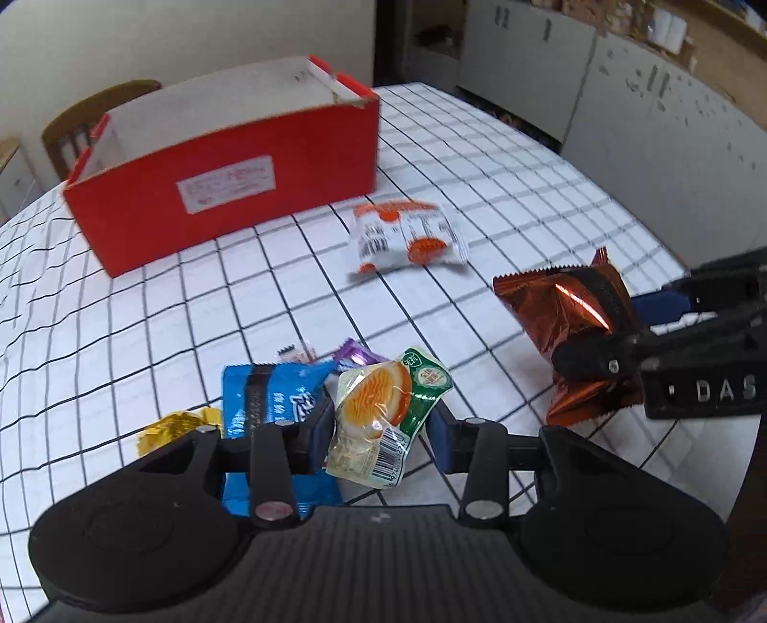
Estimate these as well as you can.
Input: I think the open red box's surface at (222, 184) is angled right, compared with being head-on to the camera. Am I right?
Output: Yep.
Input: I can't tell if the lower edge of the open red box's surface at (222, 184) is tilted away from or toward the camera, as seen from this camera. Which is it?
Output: Away.
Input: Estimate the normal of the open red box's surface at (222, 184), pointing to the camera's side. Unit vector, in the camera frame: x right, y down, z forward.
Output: [0.42, 0.78, -0.47]
